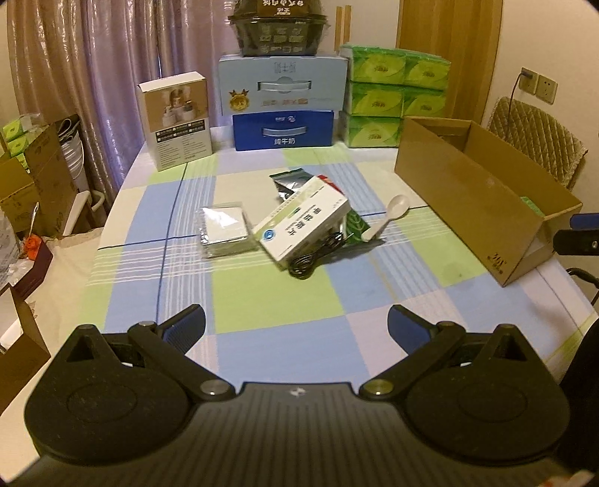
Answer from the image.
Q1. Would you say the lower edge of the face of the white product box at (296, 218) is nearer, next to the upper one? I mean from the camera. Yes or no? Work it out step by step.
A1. Normal (right, down, forward): (-0.32, -0.46, -0.82)
Result: yes

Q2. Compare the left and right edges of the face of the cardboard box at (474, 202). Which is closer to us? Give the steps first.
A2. Normal (right, down, forward): (-0.95, 0.21, -0.21)
Result: right

